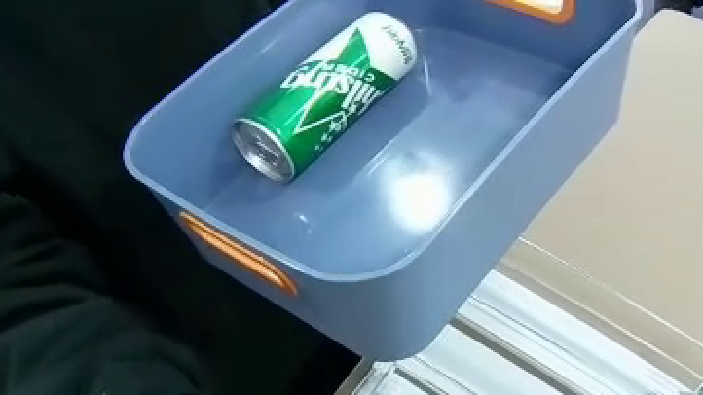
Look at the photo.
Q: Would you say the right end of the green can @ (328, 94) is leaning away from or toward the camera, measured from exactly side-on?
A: Away from the camera.
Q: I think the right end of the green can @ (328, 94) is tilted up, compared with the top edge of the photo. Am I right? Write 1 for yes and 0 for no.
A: 1
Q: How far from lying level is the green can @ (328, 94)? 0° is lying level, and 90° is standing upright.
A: 2 deg.
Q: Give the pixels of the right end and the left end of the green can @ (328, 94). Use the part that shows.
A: (409, 29) and (250, 162)
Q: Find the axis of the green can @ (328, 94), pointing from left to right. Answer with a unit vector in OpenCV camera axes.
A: (0.65, -0.64, 0.41)
